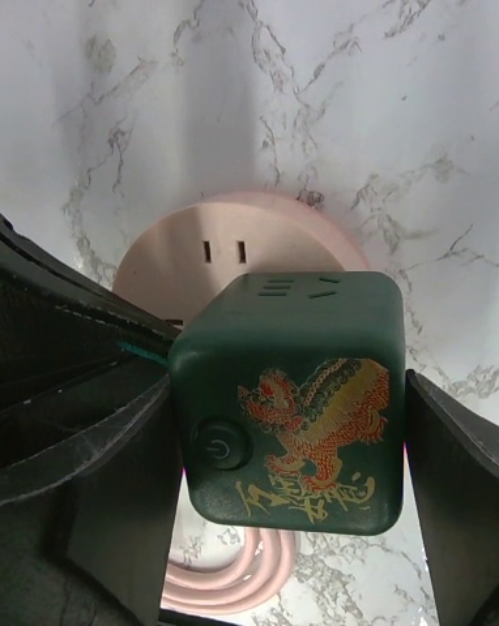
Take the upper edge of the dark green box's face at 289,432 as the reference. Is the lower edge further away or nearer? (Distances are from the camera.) Further away.
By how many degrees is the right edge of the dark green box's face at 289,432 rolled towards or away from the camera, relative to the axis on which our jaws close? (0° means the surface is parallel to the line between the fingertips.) Towards by 9°.
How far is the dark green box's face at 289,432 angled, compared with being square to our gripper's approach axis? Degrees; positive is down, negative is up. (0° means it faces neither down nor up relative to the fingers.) -29
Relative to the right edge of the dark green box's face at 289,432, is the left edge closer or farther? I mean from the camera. Farther.
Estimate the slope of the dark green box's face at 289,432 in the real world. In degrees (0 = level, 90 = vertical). 4°.
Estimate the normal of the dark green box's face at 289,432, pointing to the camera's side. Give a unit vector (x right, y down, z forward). x=-0.25, y=0.34, z=-0.91
